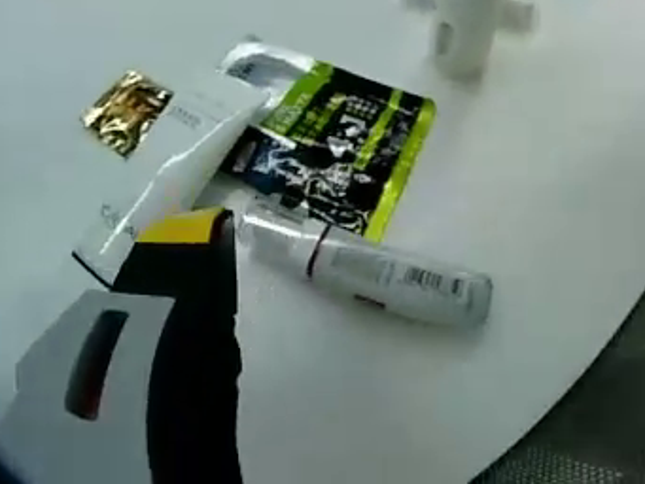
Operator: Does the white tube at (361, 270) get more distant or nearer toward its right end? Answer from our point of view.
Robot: nearer
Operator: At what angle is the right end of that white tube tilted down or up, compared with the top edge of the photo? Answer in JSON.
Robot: {"direction": "down", "degrees": 20}
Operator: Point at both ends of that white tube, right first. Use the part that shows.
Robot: (489, 306) and (239, 216)
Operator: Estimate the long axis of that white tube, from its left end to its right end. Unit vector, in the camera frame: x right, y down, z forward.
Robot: x=0.90, y=0.35, z=-0.26
